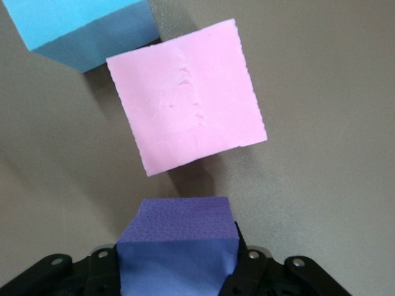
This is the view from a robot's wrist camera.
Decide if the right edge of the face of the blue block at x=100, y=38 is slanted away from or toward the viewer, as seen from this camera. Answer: away from the viewer
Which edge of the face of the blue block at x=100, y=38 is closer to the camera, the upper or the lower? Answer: the upper edge
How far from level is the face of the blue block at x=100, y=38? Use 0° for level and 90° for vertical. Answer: 90°
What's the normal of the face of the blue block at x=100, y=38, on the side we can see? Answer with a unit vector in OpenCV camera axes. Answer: x=0.40, y=0.90, z=0.15
